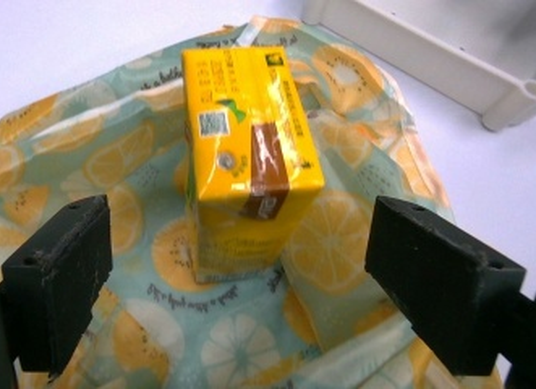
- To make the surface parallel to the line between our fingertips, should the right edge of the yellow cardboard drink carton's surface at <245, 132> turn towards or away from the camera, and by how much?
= Turn it towards the camera by 3 degrees
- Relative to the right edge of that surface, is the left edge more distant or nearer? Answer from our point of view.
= Nearer
